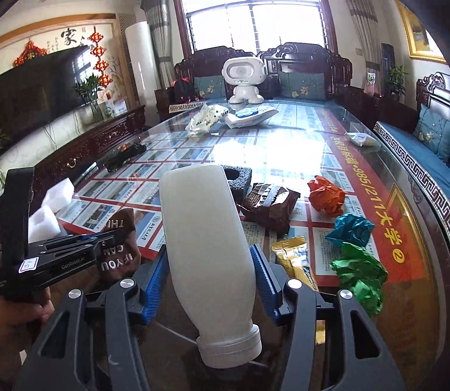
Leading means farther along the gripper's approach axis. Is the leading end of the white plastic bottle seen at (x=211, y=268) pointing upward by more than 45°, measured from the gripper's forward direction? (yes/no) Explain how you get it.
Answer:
Ends: upper (x=189, y=166); lower (x=236, y=366)
Axis, lower to upper (right, down, forward): [-0.25, -0.92, 0.32]
Fingers: [-0.09, -0.22, 0.97]
Result: yes
